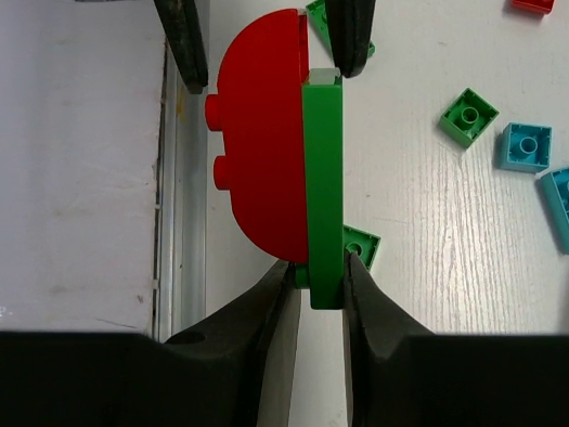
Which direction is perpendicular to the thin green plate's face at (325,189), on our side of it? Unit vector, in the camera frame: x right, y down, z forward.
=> (-0.13, 0.43, -0.90)
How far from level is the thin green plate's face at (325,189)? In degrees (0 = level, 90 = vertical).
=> 34 degrees
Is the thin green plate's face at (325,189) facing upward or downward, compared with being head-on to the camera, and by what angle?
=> 22 degrees downward
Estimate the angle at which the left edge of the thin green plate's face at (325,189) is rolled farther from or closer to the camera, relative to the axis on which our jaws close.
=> 0 degrees
